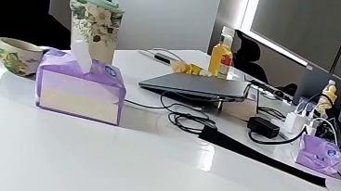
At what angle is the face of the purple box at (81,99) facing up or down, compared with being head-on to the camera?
11° down.

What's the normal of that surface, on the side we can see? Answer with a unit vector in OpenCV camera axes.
[0.11, 0.15, -0.98]

